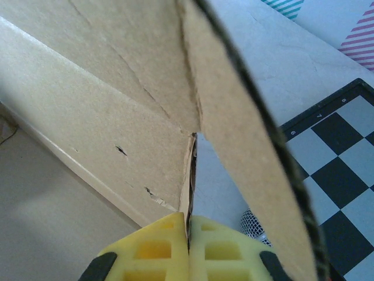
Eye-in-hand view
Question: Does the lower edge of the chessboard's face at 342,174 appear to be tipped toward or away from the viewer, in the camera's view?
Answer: toward

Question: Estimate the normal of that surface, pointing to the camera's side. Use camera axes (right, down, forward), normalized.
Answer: (-0.03, -0.43, -0.90)

